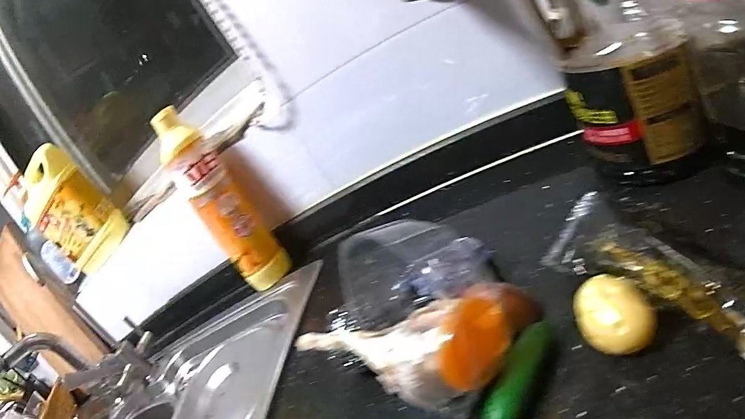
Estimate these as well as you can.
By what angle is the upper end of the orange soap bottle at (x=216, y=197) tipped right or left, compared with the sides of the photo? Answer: Left by 33°.
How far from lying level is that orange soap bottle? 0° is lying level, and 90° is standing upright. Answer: 80°.
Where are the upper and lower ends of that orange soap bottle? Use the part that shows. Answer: (x=164, y=108) and (x=276, y=283)
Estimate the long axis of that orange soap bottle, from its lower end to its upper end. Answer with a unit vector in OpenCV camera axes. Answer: x=-0.51, y=-0.83, z=-0.23
